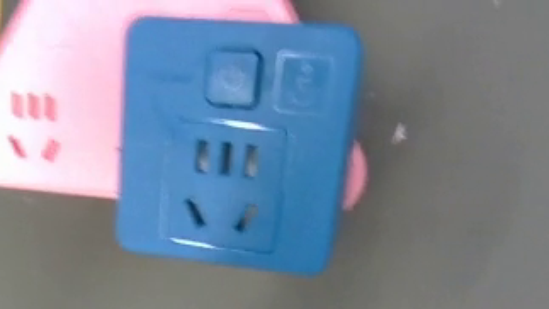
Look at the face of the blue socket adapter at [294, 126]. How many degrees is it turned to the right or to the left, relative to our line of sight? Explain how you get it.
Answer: Normal (right, down, forward): [-0.14, -0.01, -0.99]
Result: left by 6 deg
